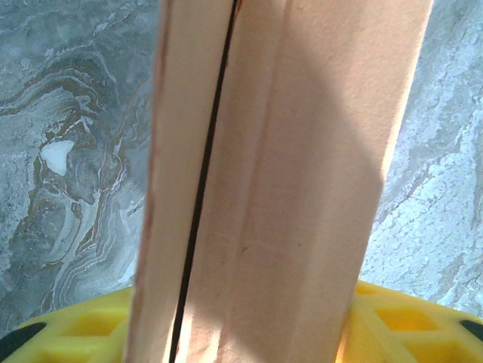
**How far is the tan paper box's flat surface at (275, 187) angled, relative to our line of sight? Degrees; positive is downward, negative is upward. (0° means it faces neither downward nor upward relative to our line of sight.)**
10

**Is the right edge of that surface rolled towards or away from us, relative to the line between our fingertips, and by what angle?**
7° towards us

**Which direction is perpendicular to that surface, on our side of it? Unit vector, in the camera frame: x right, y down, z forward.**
[-0.14, 0.16, -0.98]

